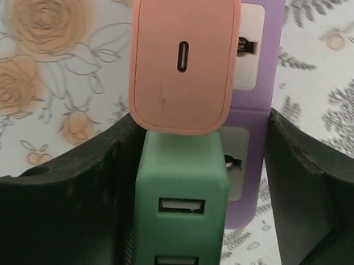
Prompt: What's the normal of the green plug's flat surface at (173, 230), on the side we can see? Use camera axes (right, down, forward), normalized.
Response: (-0.06, 0.30, -0.95)

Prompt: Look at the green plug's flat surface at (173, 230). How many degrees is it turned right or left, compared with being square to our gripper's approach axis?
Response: Right by 3 degrees.

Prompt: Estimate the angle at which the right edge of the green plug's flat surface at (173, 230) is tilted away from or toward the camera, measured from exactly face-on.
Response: Toward by 4 degrees.

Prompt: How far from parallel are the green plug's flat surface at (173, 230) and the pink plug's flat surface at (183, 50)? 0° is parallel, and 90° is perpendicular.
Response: 4 degrees.

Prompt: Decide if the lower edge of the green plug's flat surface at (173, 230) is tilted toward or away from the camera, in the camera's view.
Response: Away.

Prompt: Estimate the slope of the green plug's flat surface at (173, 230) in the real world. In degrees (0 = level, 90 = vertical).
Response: 4 degrees.

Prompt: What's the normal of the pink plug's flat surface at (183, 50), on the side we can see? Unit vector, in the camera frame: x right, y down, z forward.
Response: (-0.05, 0.37, -0.93)

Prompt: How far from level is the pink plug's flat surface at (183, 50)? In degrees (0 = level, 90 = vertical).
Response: 1 degree.

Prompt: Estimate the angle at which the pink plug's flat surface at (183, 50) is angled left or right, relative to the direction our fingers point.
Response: Right by 4 degrees.

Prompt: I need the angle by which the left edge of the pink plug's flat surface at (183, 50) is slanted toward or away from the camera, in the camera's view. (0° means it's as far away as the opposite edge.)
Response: Away by 2 degrees.

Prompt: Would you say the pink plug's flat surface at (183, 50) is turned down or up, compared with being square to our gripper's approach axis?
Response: Up.

